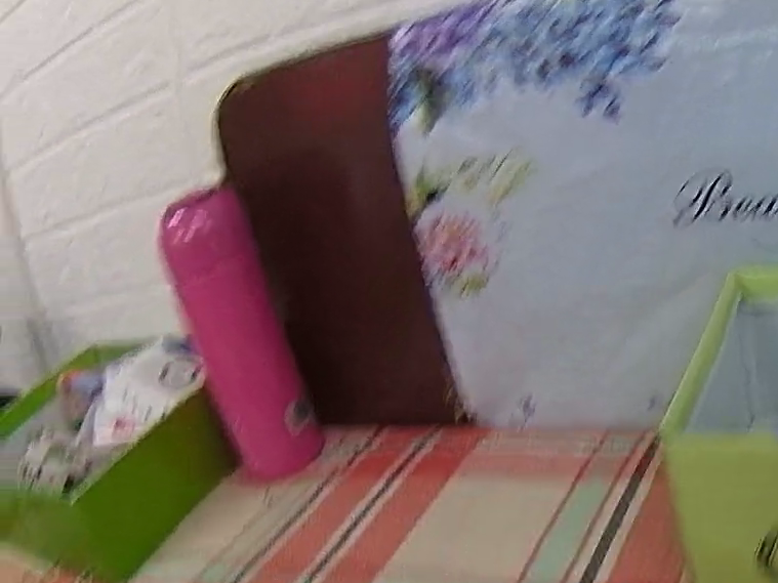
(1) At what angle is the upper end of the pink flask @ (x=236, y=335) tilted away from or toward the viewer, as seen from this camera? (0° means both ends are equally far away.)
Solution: toward by 15°
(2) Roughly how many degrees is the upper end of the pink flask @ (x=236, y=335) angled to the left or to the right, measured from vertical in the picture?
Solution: left by 19°
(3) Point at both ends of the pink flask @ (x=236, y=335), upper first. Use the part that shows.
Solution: (x=193, y=192) and (x=291, y=475)
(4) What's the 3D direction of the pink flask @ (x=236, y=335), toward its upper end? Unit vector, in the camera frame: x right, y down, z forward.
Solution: [-0.28, -0.92, -0.28]
